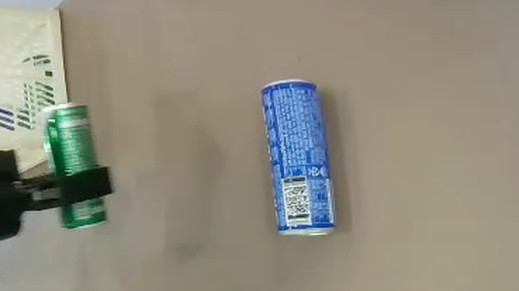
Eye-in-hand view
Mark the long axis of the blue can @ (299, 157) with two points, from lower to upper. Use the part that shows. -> (307, 235) and (288, 80)
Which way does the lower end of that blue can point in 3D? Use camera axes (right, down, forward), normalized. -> x=0.10, y=0.98, z=-0.19
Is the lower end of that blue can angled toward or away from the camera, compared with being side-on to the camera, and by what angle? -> toward by 10°
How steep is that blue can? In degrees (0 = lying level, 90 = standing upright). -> 0°
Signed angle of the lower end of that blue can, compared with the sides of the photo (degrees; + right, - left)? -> 7
